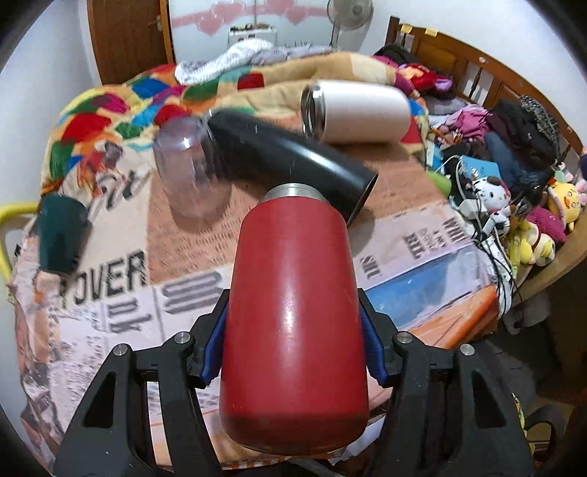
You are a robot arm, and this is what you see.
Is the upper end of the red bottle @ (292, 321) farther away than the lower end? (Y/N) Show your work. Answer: Ends: upper (302, 184); lower (281, 454)
Axis, lower to upper (right, down, forward): [0.07, -0.80, 0.59]
Result: Y
